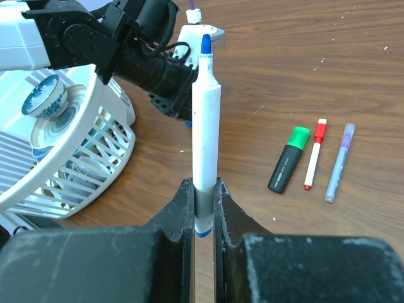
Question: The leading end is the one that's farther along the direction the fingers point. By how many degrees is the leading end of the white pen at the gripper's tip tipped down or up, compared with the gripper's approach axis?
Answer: 68 degrees up

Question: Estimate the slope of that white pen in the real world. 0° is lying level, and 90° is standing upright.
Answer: 48 degrees

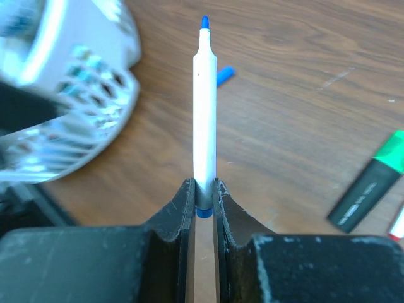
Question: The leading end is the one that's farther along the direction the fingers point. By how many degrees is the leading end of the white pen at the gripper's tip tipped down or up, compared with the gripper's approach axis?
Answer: 46 degrees up

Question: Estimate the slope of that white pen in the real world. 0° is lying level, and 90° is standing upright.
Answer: 16 degrees

